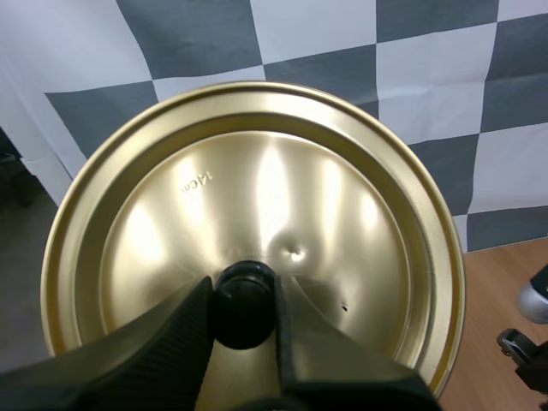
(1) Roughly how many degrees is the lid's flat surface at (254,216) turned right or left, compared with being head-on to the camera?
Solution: 5° left.
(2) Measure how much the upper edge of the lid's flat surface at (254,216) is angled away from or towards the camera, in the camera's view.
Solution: 2° away from the camera.
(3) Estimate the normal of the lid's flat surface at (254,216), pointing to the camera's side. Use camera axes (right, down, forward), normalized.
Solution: (-0.02, -0.06, -1.00)
